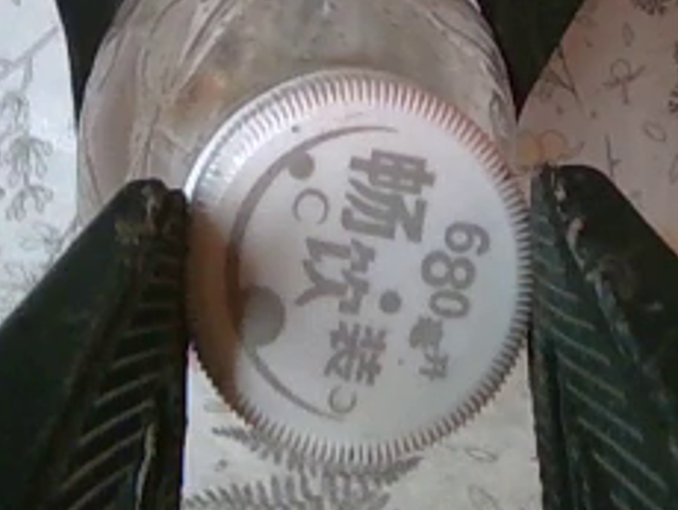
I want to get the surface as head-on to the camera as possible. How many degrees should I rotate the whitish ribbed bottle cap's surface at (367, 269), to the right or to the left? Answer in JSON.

{"turn": "left", "degrees": 4}

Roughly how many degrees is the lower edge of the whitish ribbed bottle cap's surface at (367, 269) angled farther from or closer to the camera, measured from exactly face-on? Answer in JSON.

{"direction": "farther", "degrees": 18}

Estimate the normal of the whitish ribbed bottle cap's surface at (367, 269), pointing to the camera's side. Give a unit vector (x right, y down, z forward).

[0.05, 0.30, -0.95]

